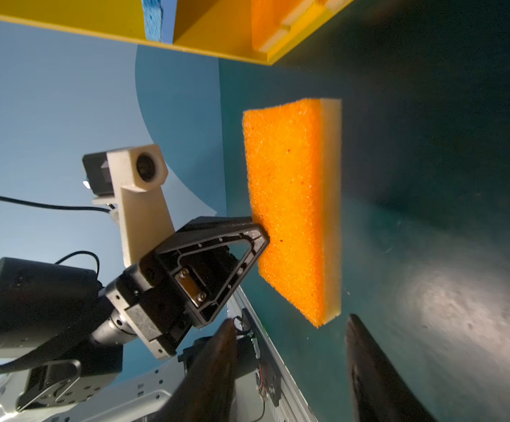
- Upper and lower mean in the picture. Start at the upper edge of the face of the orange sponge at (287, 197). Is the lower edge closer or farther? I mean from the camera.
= farther
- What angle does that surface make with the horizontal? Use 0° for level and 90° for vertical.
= 8 degrees
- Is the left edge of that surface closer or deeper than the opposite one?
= deeper
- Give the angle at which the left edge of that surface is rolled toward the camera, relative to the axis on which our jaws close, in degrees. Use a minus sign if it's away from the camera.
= -56
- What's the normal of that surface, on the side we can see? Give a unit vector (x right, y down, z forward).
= (-0.88, 0.22, -0.41)
